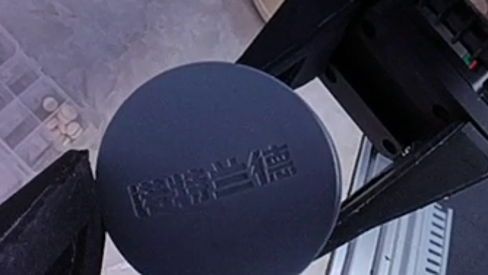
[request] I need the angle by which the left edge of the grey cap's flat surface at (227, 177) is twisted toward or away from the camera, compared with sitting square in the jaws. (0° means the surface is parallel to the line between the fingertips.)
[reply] toward by 1 degree
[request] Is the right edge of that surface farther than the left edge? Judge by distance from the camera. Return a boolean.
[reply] false
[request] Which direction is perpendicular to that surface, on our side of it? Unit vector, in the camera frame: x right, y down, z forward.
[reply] (-0.12, -0.09, -0.99)
